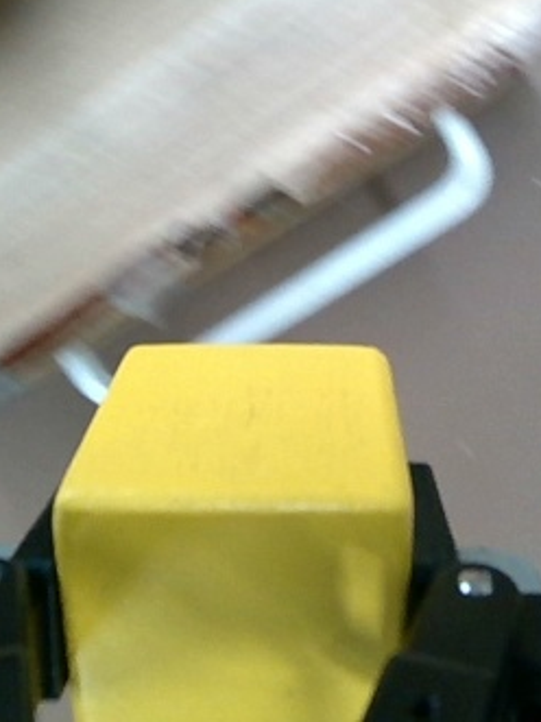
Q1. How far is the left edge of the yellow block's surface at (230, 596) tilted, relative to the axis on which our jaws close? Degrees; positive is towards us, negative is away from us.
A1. -1

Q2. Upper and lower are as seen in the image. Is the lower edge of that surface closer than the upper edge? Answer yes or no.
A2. no

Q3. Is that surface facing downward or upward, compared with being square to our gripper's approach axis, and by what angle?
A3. 7 degrees downward

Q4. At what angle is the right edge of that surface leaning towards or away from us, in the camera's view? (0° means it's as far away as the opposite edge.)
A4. 7 degrees towards us

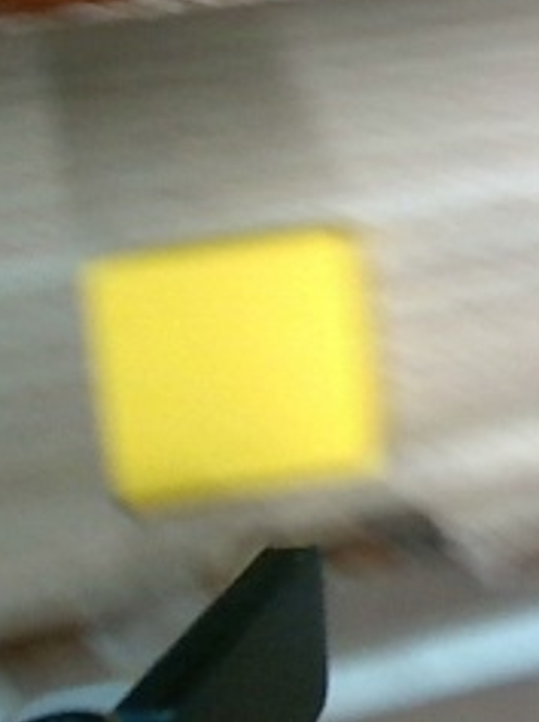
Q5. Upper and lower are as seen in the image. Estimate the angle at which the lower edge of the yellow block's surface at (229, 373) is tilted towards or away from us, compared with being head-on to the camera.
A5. 6 degrees away from us

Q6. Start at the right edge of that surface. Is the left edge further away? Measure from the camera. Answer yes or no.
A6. yes

